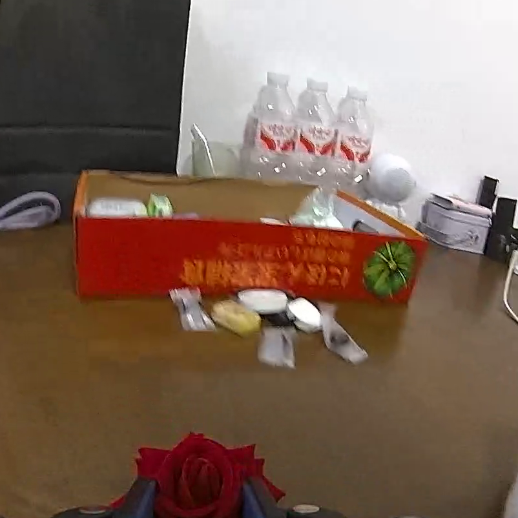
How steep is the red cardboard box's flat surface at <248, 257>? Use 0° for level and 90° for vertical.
88°
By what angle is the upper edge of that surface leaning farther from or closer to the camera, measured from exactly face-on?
22° closer to the camera
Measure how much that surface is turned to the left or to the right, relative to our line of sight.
17° to the right
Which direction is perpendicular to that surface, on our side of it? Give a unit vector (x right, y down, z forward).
(0.29, 0.37, -0.88)
